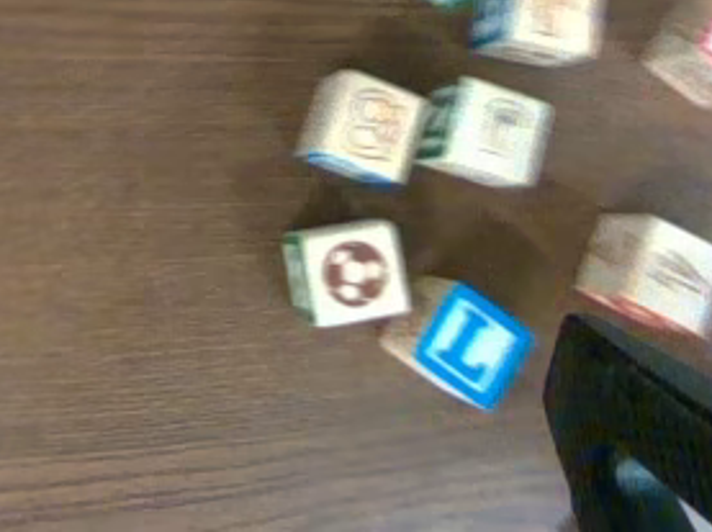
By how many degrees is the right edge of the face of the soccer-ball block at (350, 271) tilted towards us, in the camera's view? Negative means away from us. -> -17
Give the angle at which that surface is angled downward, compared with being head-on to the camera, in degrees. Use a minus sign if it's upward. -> 4
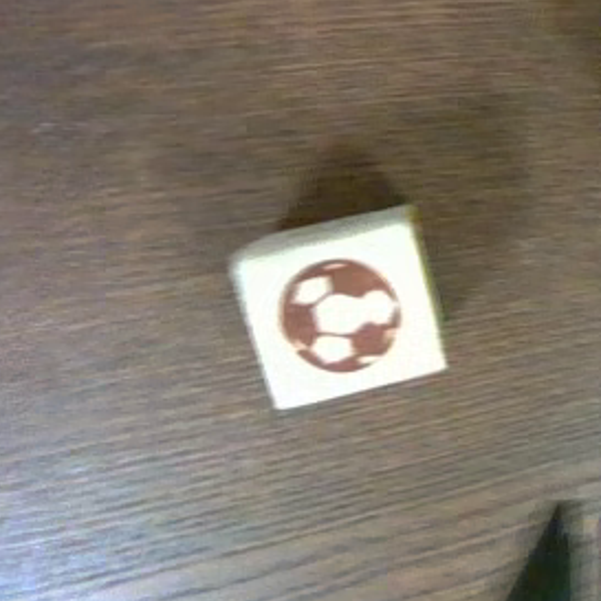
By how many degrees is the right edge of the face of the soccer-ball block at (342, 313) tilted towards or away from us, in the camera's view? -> towards us by 7°
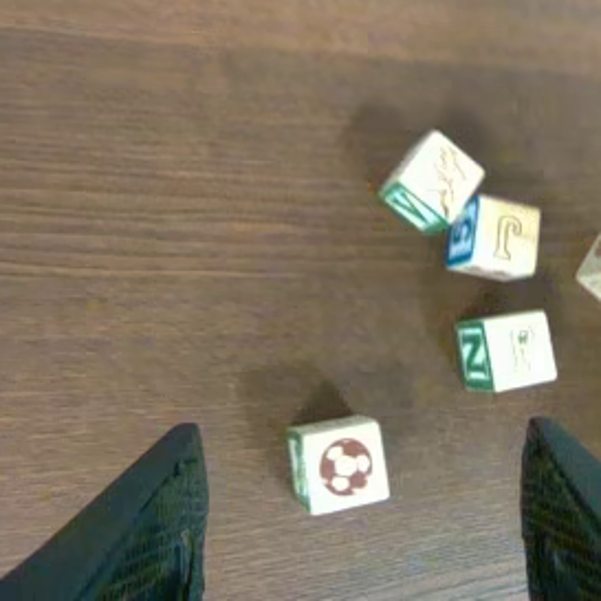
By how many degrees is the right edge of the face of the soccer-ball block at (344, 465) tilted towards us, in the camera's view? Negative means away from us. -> -16
